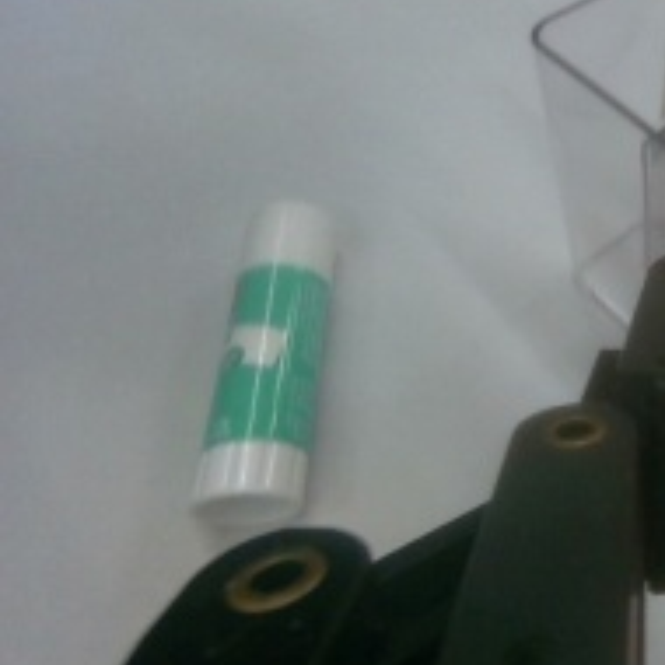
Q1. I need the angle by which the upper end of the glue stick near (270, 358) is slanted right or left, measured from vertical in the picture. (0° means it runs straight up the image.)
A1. right by 8 degrees

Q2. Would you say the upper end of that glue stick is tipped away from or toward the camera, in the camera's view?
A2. away

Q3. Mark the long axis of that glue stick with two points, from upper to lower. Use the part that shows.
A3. (292, 202) and (247, 524)

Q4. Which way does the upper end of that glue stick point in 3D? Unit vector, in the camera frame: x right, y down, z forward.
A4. x=0.05, y=-0.86, z=0.51

